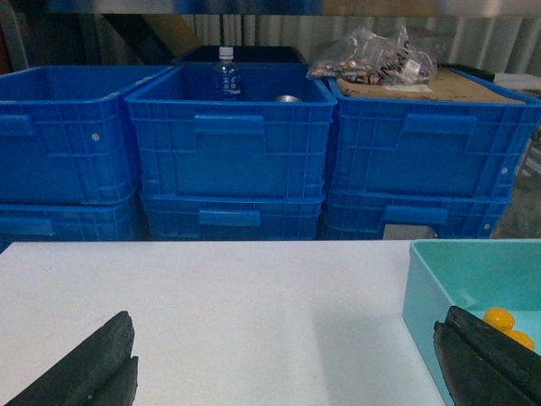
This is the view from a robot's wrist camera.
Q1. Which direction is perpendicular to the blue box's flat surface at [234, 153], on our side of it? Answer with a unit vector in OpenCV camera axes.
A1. x=0.00, y=0.49, z=-0.87

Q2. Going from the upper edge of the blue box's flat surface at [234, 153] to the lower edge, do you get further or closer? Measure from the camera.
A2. further

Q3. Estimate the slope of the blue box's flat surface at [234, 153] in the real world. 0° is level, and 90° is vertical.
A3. 87°

